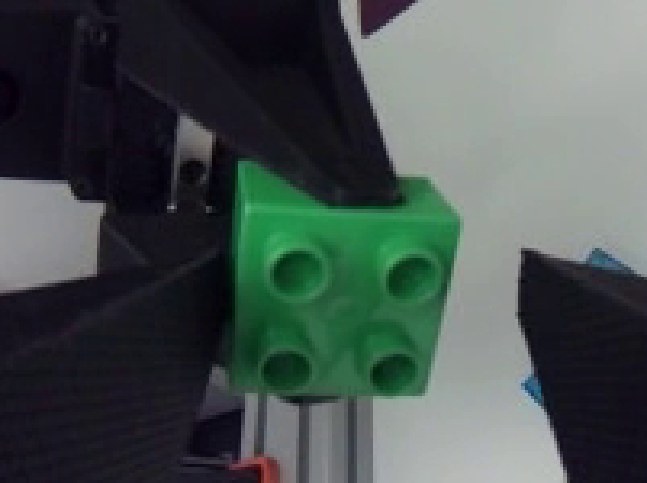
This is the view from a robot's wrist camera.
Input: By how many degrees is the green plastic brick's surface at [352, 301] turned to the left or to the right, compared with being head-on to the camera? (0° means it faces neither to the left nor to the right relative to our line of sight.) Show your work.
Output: Normal (right, down, forward): x=0.01, y=0.36, z=-0.93
Result: 3° right
